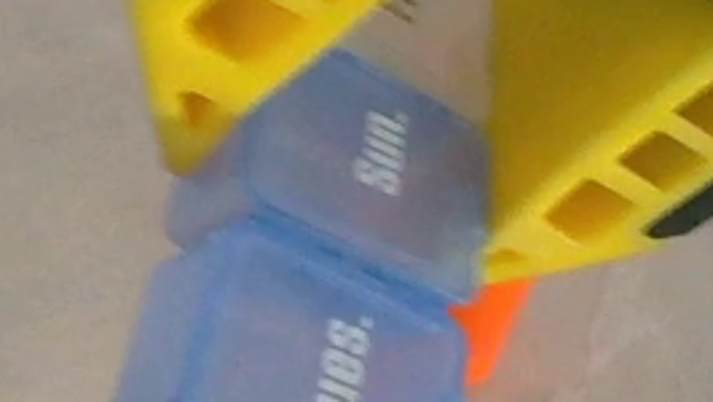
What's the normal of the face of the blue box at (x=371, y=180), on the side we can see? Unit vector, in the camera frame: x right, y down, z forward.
x=0.61, y=-0.33, z=-0.72
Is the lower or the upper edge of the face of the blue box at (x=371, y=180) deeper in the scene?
Upper.
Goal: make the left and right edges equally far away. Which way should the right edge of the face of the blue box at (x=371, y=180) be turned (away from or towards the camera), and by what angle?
Turn it 41° towards the camera.
